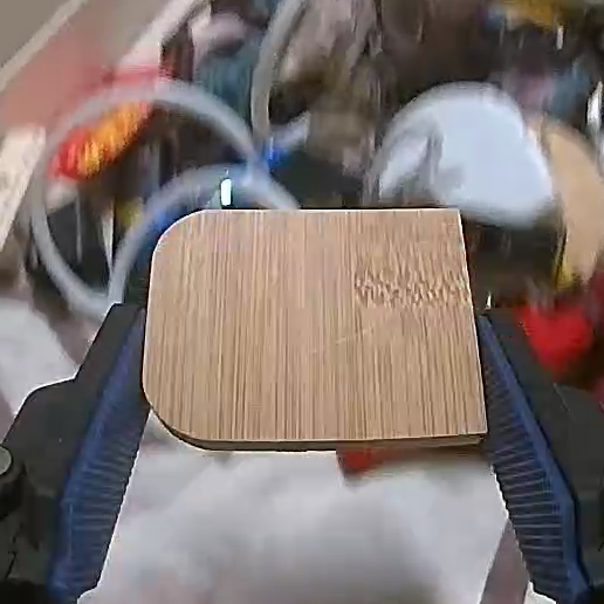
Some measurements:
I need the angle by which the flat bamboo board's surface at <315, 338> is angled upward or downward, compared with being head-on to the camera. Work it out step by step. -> Normal (right, down, forward): [0.00, -0.36, -0.93]
Result: Upward by 18°
